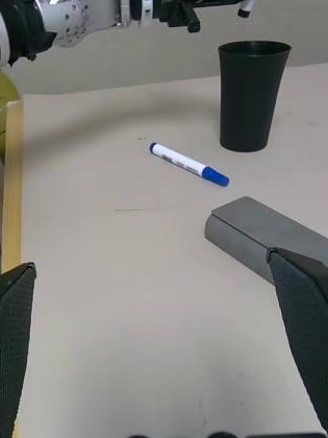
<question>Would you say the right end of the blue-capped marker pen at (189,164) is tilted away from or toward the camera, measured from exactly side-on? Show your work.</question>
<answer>Ends: right (228,183); left (150,146)
Axis, left to right (right, down, forward): (0.65, 0.42, -0.64)
Result: Toward</answer>
